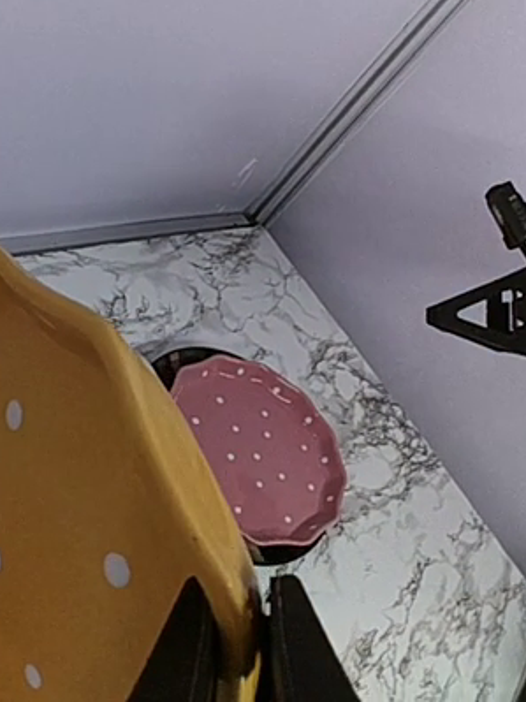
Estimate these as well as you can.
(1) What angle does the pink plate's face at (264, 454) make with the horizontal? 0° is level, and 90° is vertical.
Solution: 2 degrees
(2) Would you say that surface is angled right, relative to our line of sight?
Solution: Yes
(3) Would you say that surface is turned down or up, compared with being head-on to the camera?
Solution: Up
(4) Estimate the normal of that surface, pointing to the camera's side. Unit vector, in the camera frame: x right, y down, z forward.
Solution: (0.55, -0.57, -0.61)
